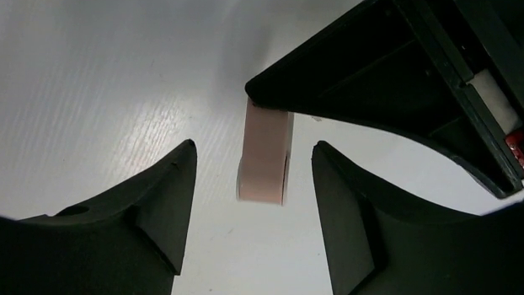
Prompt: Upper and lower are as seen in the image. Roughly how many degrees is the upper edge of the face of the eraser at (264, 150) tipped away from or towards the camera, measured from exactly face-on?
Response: towards by 3 degrees

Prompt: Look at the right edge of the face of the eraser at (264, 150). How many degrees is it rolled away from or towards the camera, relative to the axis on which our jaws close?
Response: away by 1 degree

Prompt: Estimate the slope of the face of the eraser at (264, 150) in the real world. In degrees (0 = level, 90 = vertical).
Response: 26 degrees

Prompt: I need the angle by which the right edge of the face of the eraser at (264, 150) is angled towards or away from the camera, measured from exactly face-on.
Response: away by 2 degrees

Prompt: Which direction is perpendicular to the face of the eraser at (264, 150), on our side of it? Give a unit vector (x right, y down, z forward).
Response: [0.02, 0.04, -1.00]

